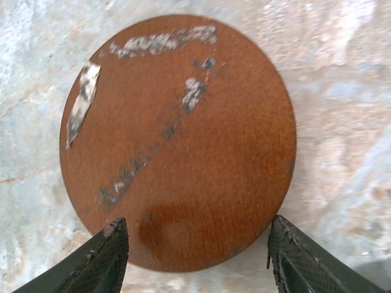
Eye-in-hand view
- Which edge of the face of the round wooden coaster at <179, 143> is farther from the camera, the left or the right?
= Left.
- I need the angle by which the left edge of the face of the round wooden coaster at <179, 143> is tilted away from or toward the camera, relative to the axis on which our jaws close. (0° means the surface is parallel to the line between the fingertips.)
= Away by 16°.
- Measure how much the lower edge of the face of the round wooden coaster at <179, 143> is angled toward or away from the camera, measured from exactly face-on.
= Toward by 3°.
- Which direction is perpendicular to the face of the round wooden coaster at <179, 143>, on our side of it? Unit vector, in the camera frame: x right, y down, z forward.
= x=-0.29, y=-0.04, z=-0.96
